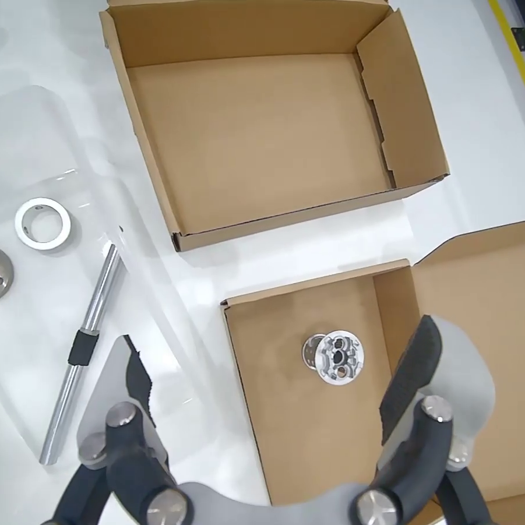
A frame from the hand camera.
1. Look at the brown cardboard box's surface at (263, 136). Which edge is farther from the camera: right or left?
Right.
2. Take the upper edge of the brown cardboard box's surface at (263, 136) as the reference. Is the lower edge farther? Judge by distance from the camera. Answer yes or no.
No.
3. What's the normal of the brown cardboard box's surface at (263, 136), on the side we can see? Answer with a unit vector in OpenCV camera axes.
(0.19, -0.15, -0.97)
